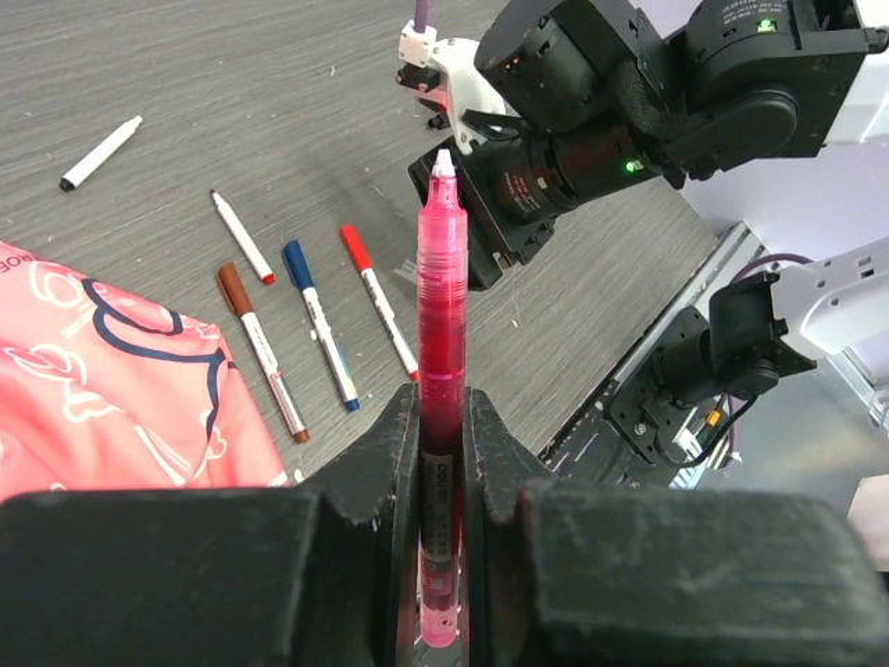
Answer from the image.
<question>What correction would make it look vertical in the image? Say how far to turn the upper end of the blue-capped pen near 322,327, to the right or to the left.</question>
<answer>Turn it to the right by 22 deg.</answer>
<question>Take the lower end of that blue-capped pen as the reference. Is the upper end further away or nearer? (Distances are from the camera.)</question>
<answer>Further away.</answer>
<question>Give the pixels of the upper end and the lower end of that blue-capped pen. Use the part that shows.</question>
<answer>287,242 and 355,410</answer>
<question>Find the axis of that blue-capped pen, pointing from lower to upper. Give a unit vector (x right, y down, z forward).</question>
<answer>(-0.41, -0.89, 0.18)</answer>
